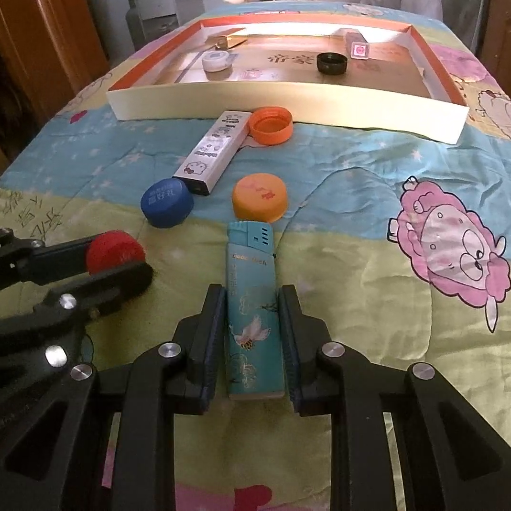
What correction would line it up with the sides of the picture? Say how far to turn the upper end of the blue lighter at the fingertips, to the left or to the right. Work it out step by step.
Ends: upper 247,221; lower 255,399
Result: turn it 2 degrees right
